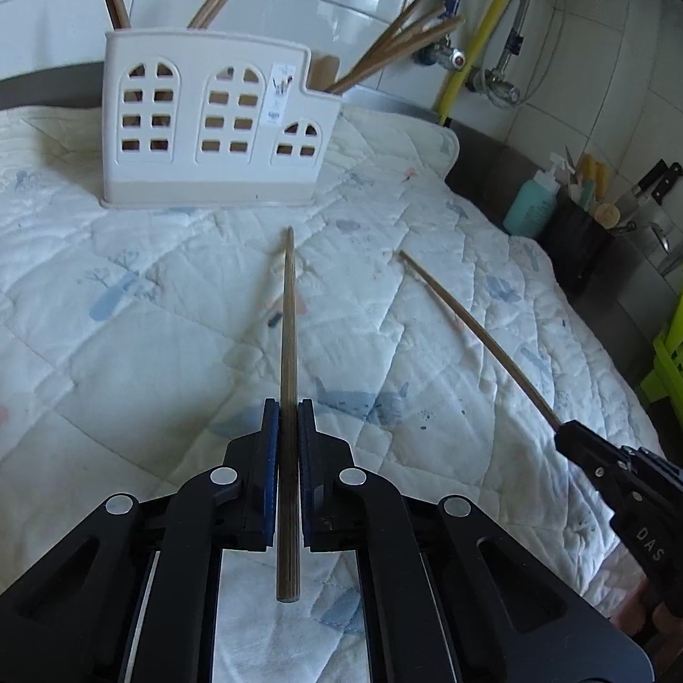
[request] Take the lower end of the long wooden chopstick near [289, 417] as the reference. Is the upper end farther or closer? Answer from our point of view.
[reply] farther
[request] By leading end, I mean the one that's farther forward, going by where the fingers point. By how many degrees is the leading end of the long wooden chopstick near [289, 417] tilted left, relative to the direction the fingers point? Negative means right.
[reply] 0
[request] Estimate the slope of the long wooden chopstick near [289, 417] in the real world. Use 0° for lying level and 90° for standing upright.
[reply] 6 degrees
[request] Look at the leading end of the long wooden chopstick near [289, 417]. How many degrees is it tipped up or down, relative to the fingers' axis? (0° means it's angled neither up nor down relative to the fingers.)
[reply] up by 24 degrees
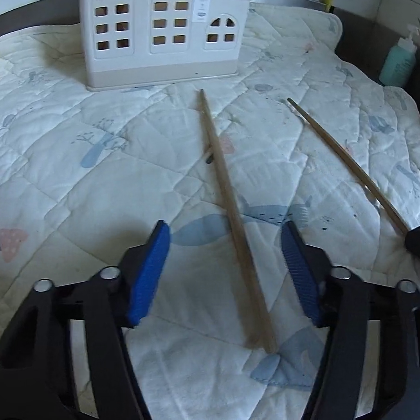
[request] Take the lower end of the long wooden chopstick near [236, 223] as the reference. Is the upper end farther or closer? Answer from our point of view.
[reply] farther
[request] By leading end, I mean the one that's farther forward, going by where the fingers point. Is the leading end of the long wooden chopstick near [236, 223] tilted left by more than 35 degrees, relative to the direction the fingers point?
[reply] nope
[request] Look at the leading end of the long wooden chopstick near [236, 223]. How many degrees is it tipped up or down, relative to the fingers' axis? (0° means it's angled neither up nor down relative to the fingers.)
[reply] up by 32 degrees
